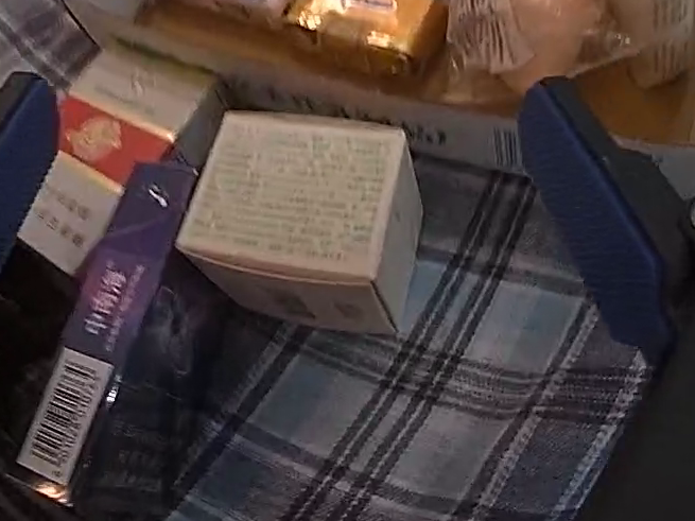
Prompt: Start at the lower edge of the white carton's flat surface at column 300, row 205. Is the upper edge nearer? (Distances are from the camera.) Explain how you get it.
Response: Normal (right, down, forward): [-0.19, -0.34, -0.92]
Result: No

